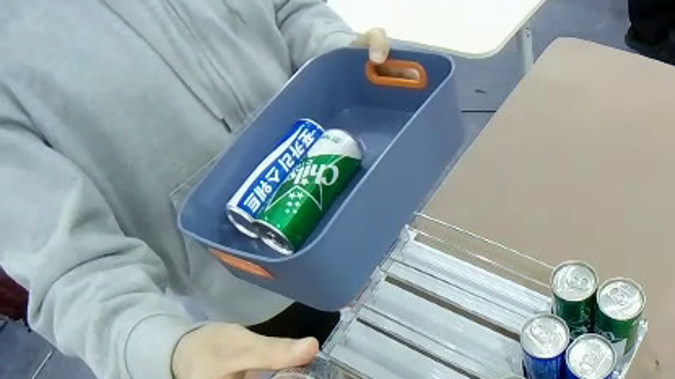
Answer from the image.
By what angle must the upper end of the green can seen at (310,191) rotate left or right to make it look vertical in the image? Turn it 38 degrees left.
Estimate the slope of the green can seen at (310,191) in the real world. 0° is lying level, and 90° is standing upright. 1 degree.
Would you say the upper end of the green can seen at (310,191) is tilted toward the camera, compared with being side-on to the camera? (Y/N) N
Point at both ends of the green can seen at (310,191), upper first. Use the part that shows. (353,137) and (268,245)
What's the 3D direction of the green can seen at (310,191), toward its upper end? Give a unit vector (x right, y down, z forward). [0.57, -0.73, 0.38]
